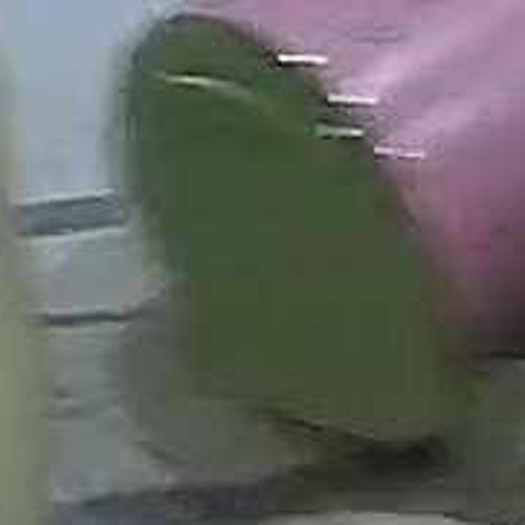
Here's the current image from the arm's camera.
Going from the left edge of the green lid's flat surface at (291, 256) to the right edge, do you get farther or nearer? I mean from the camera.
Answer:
nearer
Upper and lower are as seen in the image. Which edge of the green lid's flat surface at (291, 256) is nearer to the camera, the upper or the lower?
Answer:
the upper edge
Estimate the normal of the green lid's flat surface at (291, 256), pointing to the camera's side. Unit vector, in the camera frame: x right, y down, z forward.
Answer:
[-0.71, 0.42, -0.57]
